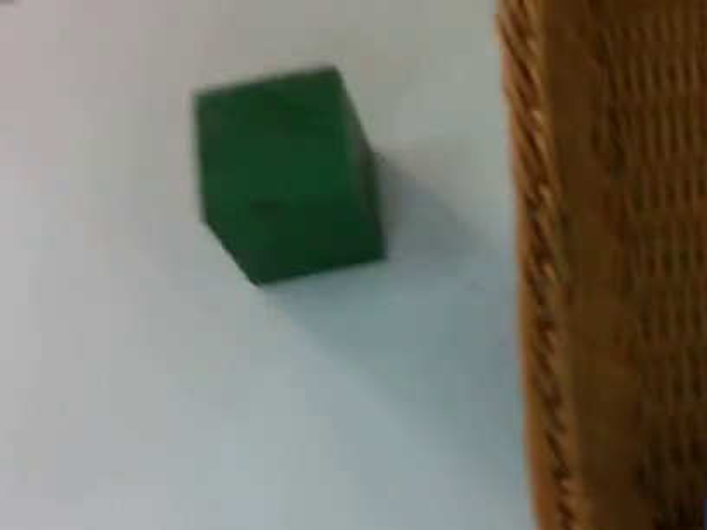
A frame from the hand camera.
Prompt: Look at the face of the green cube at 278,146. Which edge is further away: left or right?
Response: left

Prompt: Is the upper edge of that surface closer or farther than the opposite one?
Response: farther

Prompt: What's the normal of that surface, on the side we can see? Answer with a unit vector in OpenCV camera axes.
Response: x=-0.22, y=-0.49, z=-0.84

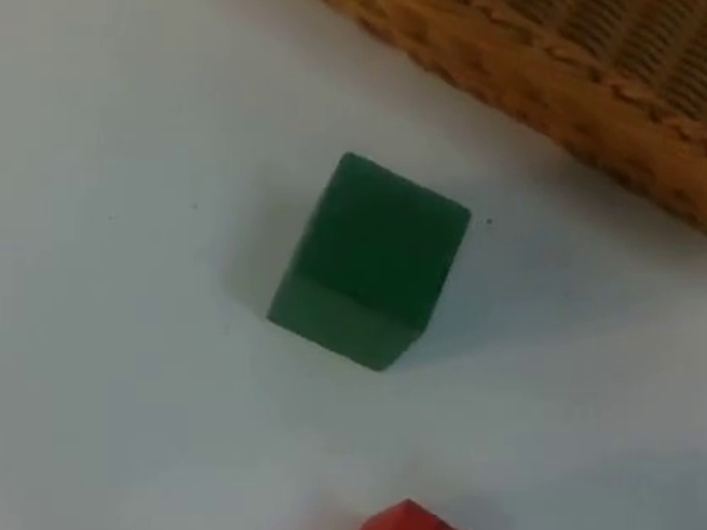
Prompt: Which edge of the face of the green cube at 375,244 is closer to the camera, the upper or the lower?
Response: lower

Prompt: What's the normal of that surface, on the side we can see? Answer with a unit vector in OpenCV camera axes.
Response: x=0.23, y=-0.36, z=-0.90

